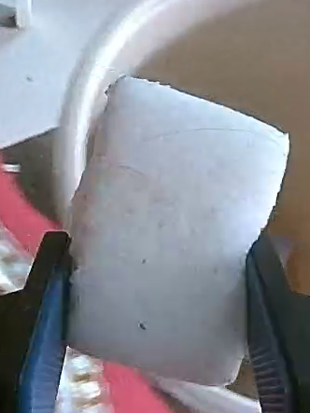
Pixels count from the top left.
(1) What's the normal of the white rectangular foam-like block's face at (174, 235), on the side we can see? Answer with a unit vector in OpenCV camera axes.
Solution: x=0.10, y=-0.05, z=-0.99
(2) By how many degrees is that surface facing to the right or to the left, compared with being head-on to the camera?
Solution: 8 degrees right.
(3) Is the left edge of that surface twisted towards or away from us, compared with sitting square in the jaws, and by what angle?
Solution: 5 degrees towards.
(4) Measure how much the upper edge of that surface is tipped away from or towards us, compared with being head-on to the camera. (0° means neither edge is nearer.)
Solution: 0 degrees.
